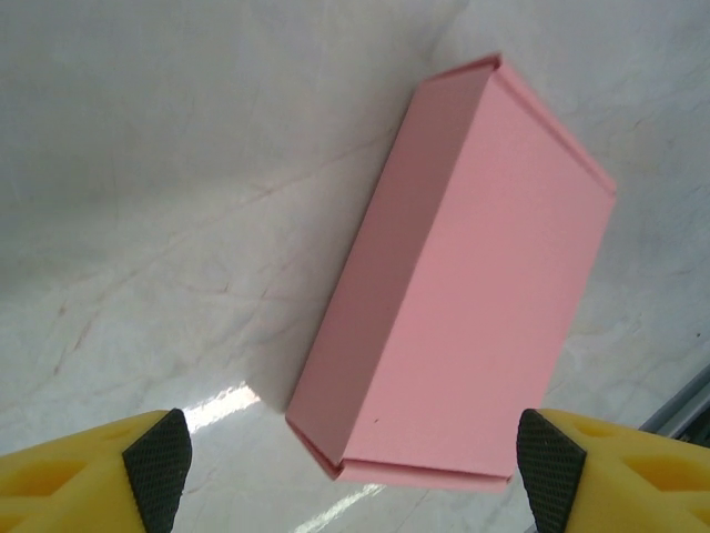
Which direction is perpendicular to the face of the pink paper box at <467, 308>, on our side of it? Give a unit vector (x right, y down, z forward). (0.53, 0.15, -0.83)
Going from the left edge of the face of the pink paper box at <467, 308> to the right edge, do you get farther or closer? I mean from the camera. Farther
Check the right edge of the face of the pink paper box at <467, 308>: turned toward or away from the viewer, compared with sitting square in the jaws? Away
